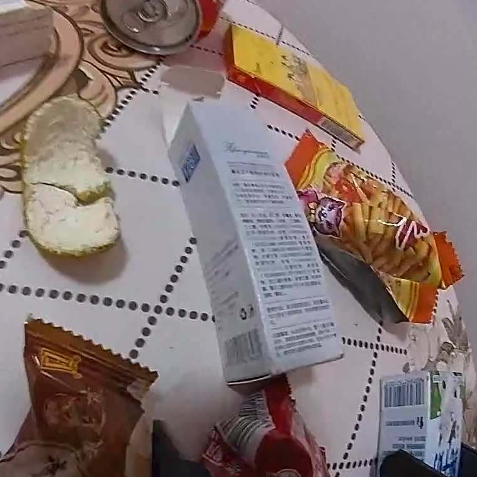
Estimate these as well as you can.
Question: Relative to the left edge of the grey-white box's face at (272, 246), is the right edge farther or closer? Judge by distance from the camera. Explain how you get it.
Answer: Normal (right, down, forward): x=0.46, y=-0.42, z=-0.78
Result: Farther

